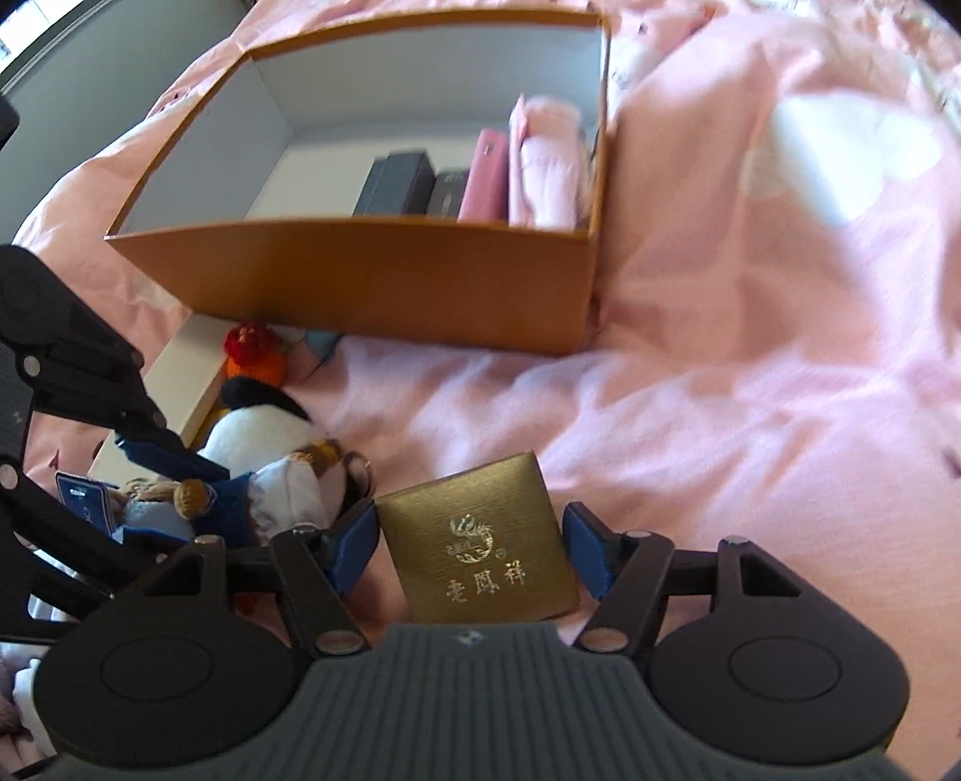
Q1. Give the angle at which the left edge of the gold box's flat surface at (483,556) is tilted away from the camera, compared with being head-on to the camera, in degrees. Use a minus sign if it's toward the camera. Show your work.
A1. Normal (right, down, forward): [-0.09, -0.26, -0.96]
Result: 5

